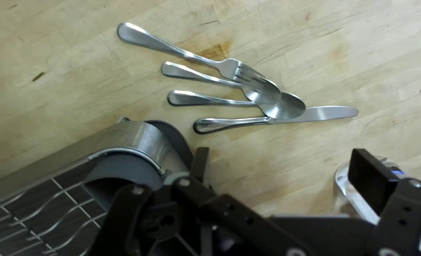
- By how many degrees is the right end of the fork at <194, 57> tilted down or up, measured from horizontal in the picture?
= Down by 19 deg.
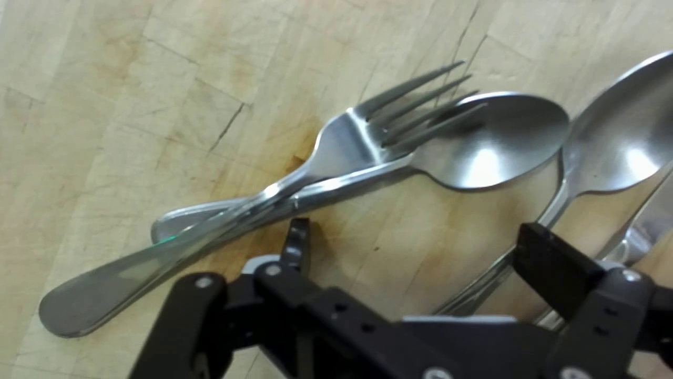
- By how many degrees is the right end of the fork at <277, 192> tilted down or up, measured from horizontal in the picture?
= Up by 30 deg.
